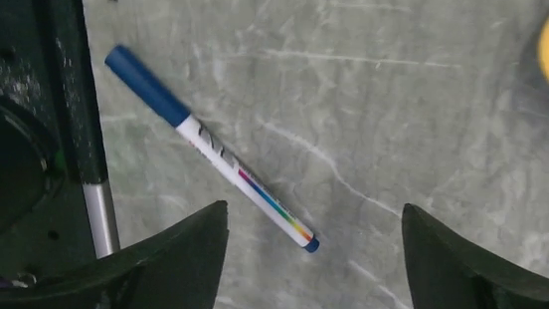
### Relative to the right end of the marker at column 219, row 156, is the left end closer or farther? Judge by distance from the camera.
Closer.

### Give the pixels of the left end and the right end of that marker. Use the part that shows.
column 110, row 50 and column 315, row 249

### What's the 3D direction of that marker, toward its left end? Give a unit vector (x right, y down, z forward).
(-0.66, -0.69, -0.29)

